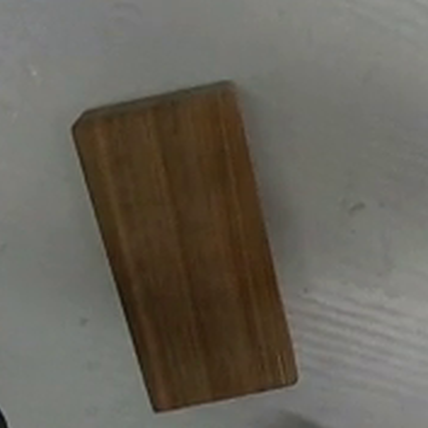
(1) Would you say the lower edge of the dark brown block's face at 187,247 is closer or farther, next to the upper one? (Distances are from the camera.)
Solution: farther
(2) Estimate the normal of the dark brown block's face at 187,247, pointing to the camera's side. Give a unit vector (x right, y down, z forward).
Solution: [-0.01, 0.26, -0.96]
